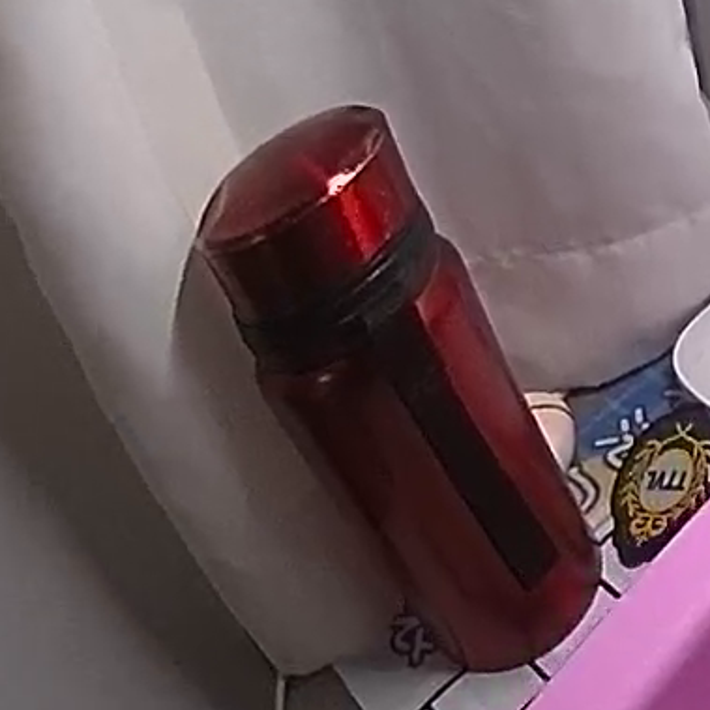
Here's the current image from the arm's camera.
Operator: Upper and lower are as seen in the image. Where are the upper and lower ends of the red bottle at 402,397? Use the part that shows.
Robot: 273,135 and 557,647
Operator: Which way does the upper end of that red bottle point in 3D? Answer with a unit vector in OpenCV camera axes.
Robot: [-0.49, -0.78, -0.40]
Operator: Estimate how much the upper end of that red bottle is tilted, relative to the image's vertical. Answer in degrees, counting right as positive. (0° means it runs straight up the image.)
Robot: -29
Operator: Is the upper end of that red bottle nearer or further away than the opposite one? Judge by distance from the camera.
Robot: Nearer.
